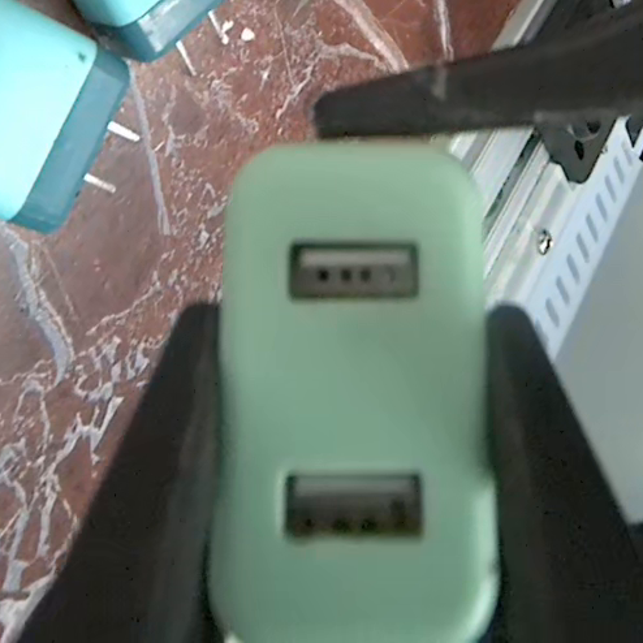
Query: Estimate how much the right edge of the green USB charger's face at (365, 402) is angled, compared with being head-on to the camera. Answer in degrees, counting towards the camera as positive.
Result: 3
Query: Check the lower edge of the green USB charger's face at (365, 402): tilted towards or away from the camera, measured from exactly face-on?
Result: away
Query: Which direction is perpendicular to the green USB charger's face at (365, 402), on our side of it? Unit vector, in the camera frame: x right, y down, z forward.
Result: x=-0.09, y=0.08, z=-0.99
